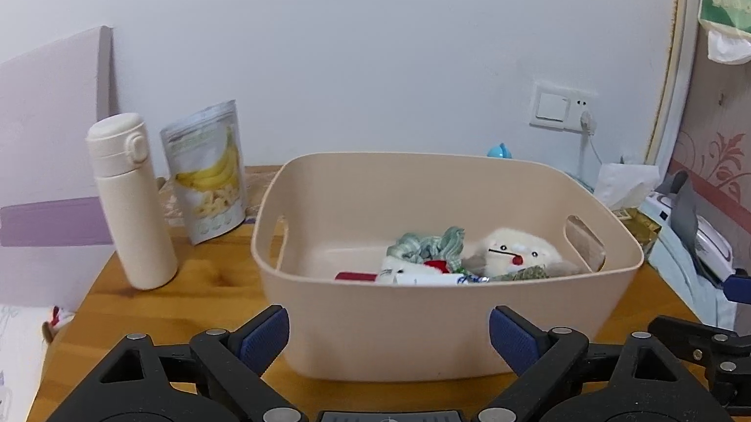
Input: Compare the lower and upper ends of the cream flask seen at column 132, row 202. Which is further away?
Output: lower
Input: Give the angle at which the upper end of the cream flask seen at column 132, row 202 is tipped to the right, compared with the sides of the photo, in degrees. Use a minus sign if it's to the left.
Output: -15
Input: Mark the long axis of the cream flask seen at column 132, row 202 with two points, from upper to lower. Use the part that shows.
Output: column 113, row 115 and column 159, row 287
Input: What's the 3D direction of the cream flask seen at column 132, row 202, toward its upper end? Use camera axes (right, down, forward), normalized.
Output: x=0.07, y=-0.86, z=-0.51
